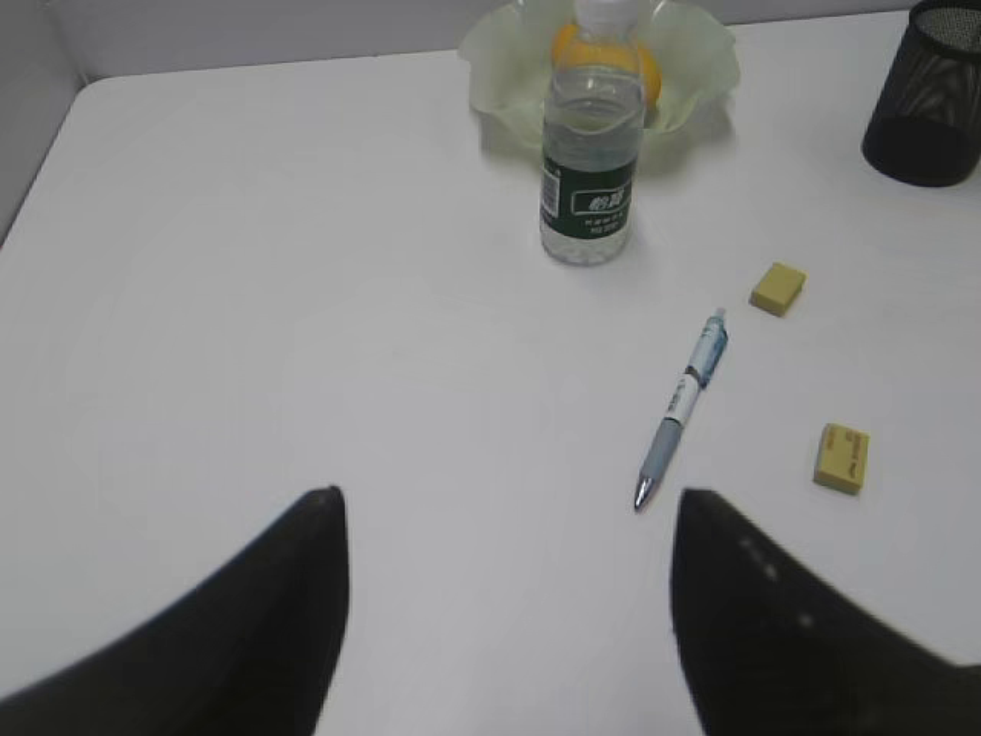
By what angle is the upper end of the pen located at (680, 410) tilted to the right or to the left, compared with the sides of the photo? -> 25° to the right
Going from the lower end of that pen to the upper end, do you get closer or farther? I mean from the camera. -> farther
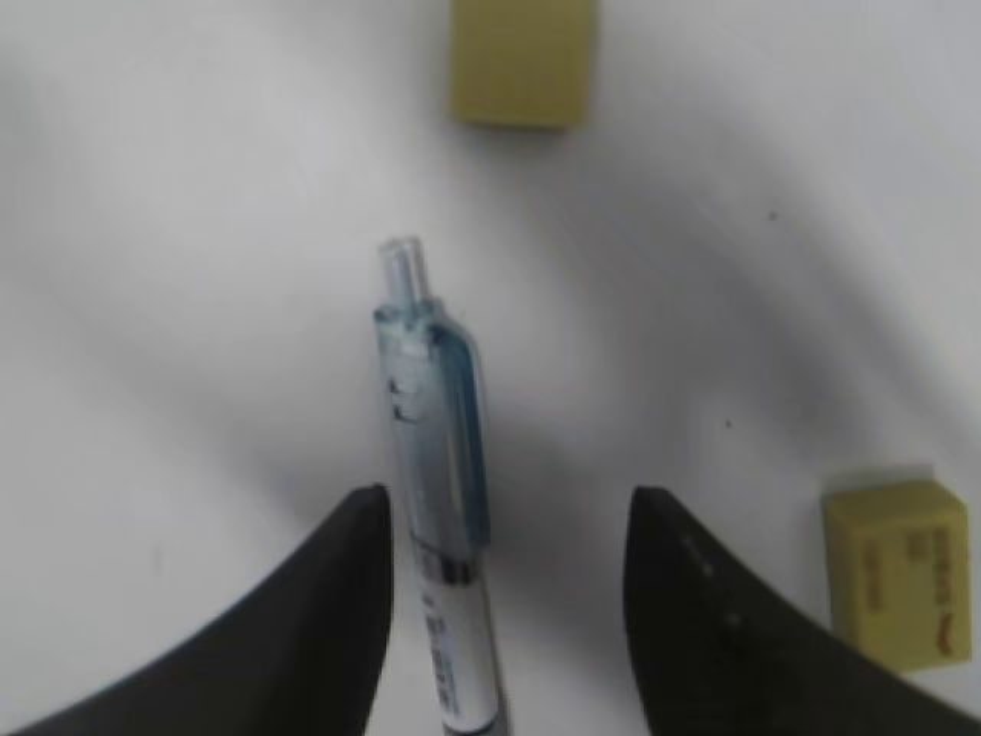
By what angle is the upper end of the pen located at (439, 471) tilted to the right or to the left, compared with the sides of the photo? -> 8° to the left
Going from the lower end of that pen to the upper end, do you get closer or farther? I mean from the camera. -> closer
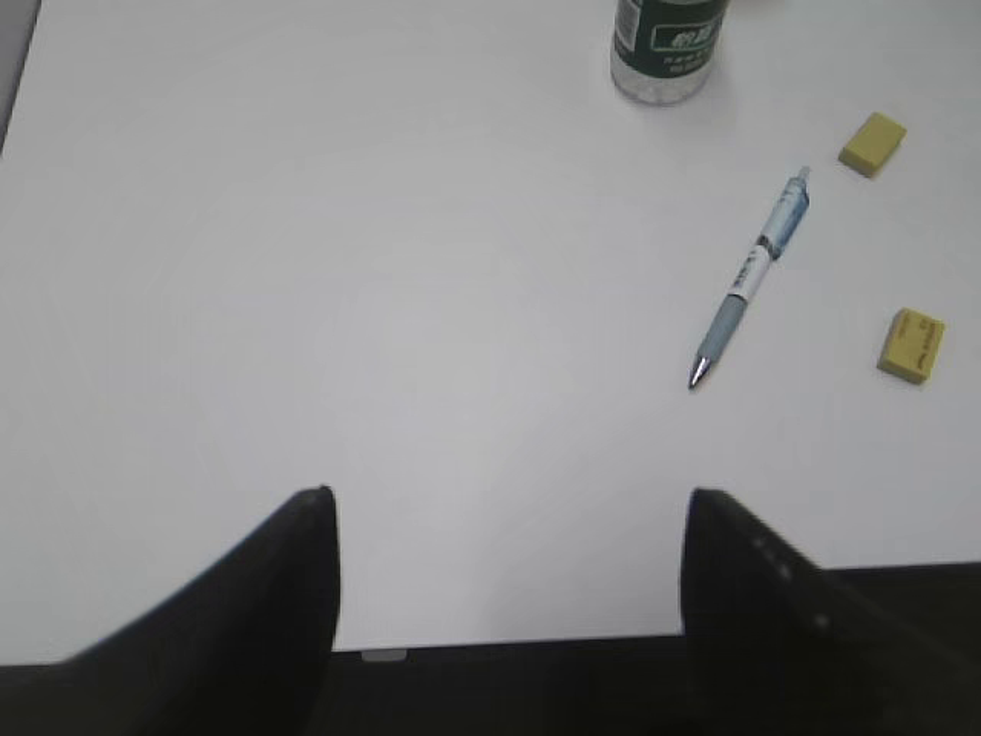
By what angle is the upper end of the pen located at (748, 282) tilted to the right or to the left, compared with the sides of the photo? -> 29° to the right
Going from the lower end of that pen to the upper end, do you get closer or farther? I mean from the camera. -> farther
